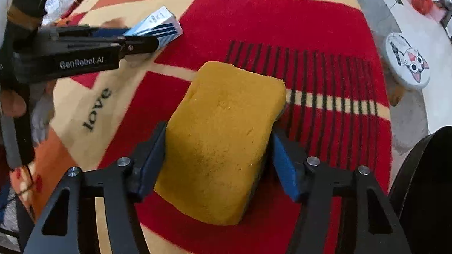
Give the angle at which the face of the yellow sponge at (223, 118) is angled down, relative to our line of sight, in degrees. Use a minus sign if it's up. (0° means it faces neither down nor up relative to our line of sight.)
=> -18
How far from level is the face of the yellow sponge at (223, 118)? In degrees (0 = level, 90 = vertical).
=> 6°
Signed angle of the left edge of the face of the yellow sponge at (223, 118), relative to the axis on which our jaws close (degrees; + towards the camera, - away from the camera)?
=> -9
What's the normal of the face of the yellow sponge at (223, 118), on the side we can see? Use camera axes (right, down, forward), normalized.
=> (-0.10, -0.26, -0.96)
